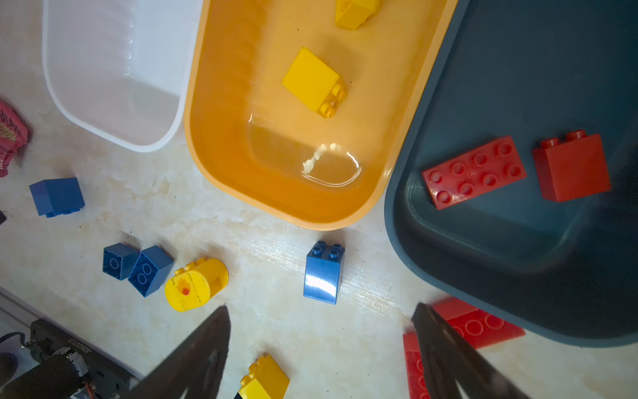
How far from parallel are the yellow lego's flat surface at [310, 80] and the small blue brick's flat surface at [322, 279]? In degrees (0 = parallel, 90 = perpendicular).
1 deg

